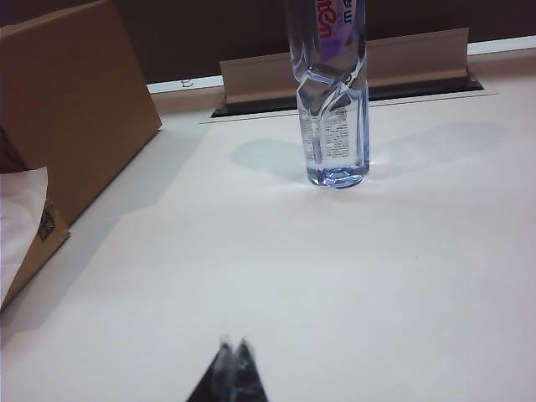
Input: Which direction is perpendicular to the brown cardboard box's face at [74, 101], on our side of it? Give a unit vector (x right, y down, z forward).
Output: x=0.97, y=-0.02, z=-0.26
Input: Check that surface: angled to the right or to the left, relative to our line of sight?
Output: To the right
